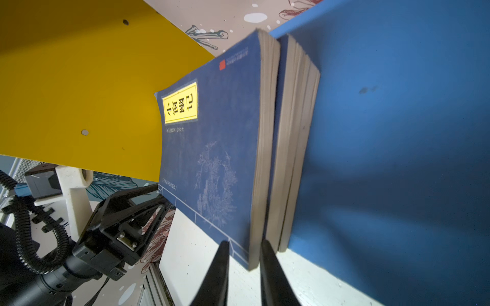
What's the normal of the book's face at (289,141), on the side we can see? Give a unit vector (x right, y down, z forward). x=0.74, y=0.11, z=-0.66
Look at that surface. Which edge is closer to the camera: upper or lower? The upper edge
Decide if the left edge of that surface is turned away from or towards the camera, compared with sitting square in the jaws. Towards
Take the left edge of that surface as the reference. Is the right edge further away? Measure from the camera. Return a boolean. True
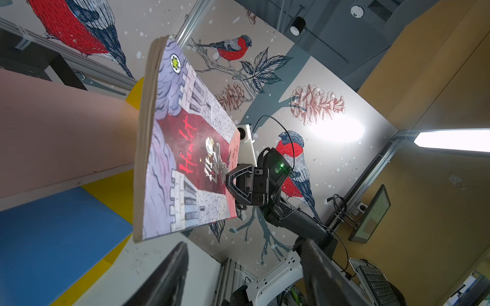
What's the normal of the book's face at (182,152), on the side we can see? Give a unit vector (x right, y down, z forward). x=0.97, y=-0.05, z=-0.22
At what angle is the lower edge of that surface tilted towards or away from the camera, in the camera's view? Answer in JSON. {"direction": "towards", "degrees": 5}
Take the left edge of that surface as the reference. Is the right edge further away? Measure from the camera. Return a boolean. True
